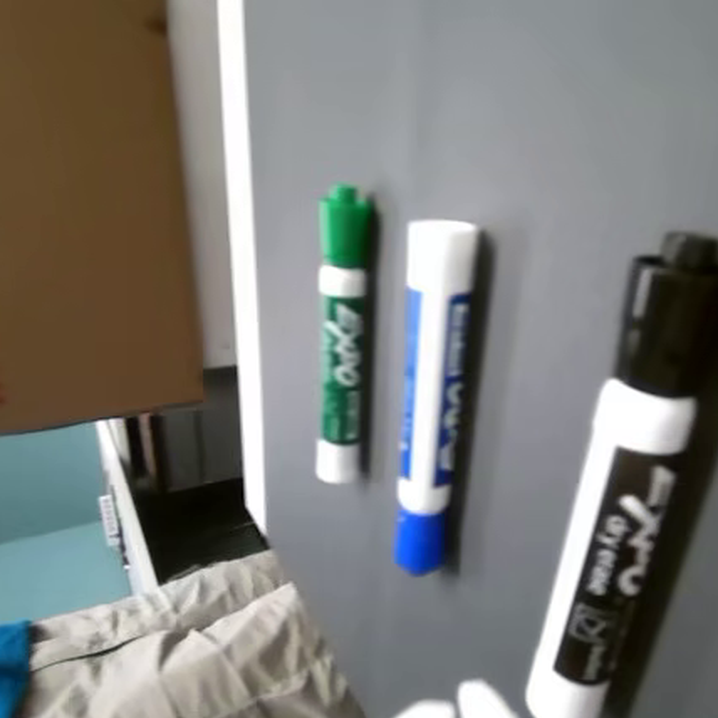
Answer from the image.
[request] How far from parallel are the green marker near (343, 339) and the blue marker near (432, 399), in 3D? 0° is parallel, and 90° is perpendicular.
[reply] 0 deg
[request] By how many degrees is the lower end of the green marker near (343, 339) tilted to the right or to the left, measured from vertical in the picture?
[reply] 0 deg
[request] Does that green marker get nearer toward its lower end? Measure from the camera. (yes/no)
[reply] no
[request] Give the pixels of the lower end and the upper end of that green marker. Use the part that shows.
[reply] (341, 482) and (344, 185)
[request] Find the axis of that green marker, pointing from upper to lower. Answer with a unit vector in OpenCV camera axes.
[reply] [-0.02, 0.94, 0.34]
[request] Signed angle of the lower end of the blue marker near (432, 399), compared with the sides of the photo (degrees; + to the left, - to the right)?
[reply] 5
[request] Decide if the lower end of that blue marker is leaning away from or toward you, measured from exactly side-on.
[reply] away
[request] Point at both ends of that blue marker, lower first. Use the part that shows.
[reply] (418, 574) and (447, 221)
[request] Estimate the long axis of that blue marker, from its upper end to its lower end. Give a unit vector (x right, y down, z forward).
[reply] [-0.02, 0.94, 0.34]
